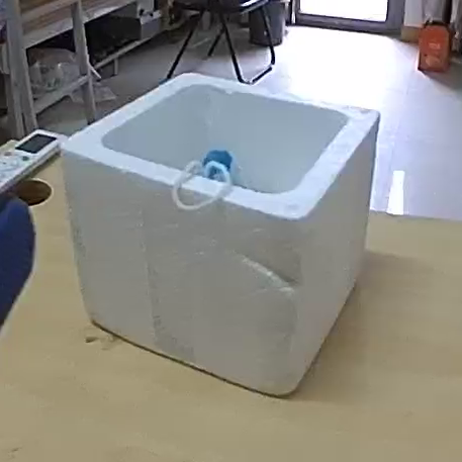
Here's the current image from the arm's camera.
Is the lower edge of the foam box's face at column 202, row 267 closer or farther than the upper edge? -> Farther
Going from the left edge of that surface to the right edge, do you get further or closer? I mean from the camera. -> Closer
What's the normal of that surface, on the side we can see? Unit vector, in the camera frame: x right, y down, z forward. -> [-0.44, 0.50, -0.74]
